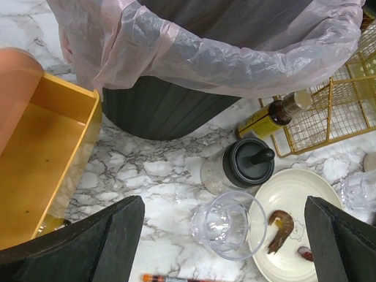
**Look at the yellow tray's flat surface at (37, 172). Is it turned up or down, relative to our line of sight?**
Up.

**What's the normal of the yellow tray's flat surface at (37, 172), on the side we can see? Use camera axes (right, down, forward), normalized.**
[0.25, -0.27, -0.93]

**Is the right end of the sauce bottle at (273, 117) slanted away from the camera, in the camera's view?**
No.

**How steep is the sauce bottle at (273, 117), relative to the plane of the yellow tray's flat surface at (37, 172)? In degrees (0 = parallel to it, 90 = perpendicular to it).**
84°.

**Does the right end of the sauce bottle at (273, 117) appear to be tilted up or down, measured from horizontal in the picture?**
Up.

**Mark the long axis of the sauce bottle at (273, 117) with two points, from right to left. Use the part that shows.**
(310, 96) and (237, 137)

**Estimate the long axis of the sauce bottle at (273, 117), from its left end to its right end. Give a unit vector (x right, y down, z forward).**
[0.36, -0.28, -0.89]

